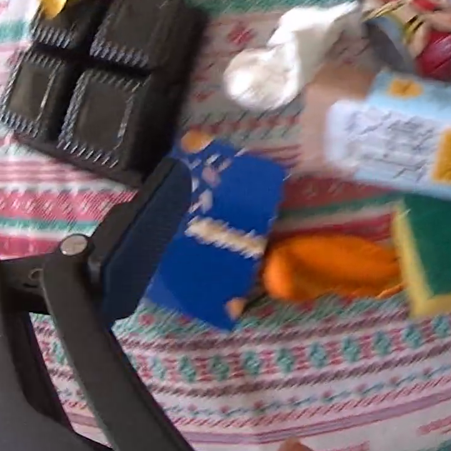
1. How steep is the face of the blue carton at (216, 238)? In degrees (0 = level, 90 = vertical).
3 deg
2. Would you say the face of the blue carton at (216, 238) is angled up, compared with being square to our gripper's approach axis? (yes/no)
yes
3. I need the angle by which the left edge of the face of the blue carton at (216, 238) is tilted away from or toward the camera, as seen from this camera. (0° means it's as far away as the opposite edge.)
away by 7 deg
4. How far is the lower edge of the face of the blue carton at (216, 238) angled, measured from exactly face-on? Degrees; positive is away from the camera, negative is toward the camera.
5
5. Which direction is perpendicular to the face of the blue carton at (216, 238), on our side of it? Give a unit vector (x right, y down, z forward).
[-0.09, 0.05, -0.99]
